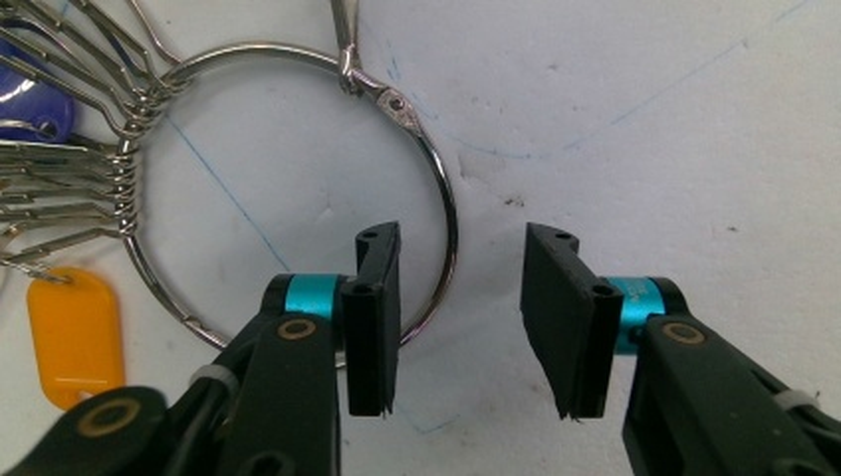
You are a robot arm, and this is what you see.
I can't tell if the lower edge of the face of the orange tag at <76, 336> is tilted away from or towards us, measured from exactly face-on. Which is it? Away from us.
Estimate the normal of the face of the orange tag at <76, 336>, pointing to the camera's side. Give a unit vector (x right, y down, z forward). [0.10, 0.31, -0.94]
